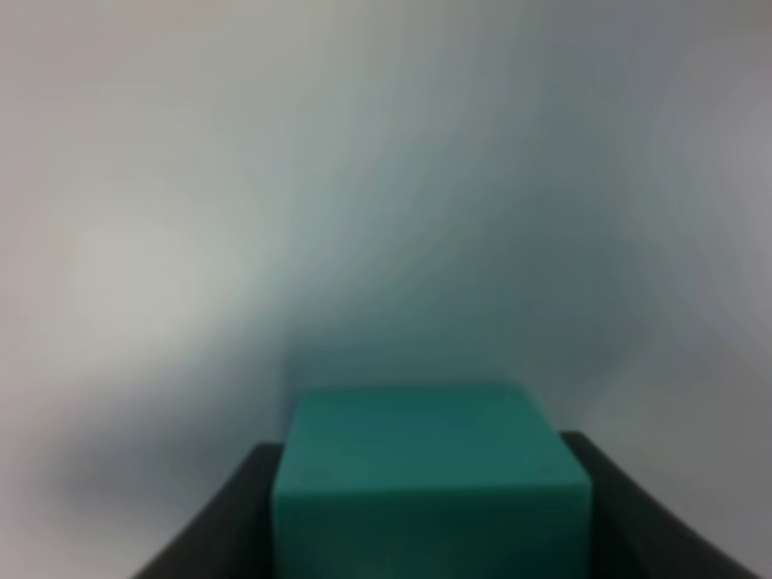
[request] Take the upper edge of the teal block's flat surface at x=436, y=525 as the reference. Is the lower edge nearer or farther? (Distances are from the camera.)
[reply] farther
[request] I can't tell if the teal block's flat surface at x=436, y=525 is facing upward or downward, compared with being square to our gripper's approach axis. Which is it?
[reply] upward
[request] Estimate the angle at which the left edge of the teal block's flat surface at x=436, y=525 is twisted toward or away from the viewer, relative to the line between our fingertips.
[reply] 1 deg toward the viewer
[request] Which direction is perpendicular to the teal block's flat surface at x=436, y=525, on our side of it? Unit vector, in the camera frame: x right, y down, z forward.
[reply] (0.05, 0.17, -0.98)
